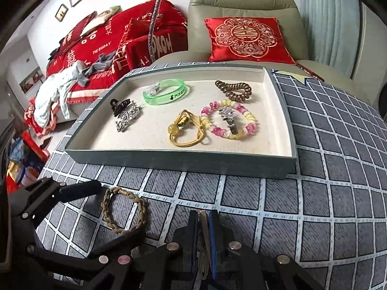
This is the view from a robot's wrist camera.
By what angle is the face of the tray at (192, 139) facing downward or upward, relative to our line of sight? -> 44 degrees up
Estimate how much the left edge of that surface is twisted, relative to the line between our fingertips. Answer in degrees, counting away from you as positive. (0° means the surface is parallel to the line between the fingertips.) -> 7
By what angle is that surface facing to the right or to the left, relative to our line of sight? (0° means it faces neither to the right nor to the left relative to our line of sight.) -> 13 degrees left
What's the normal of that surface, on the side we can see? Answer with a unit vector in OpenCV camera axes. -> x=-0.16, y=-0.66, z=-0.74
